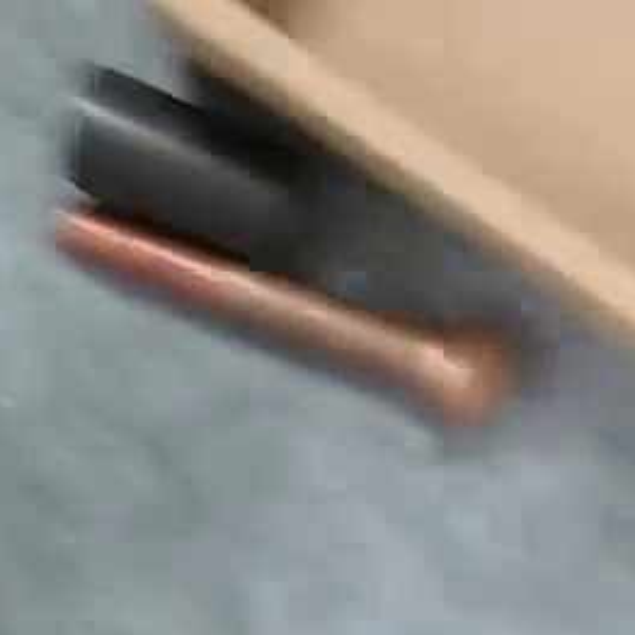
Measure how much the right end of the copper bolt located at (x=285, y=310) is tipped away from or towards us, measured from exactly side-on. 4° towards us.
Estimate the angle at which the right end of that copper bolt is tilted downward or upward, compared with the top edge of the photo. 21° downward.
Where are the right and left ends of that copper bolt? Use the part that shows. (x=504, y=395) and (x=55, y=220)
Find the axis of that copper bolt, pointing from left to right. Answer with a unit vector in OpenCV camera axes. [0.93, 0.36, -0.04]
